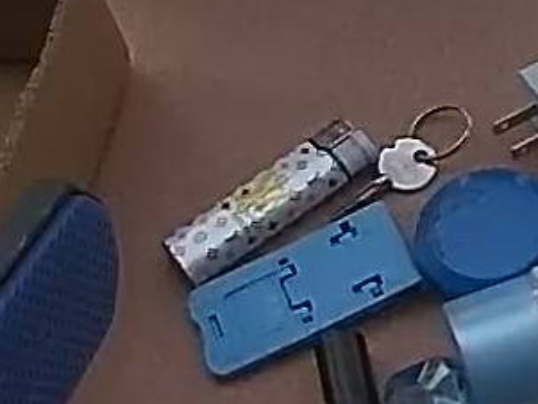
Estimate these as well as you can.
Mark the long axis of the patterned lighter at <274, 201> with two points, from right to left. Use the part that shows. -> <372, 134> and <177, 267>
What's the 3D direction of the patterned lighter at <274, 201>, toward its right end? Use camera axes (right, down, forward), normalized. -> x=0.82, y=-0.57, z=0.10
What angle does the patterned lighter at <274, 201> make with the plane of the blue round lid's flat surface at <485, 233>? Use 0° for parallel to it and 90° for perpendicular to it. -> 0 degrees.
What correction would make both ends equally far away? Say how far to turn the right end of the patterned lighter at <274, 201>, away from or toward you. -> Turn it 6 degrees toward me.
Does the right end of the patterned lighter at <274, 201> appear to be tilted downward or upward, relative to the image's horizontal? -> Up.
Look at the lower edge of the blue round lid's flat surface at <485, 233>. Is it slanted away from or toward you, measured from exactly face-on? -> Toward.
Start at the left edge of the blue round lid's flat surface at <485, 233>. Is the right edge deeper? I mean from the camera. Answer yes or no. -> No.
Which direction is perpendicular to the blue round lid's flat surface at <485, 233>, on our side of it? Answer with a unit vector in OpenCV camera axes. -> x=-0.30, y=-0.56, z=-0.77
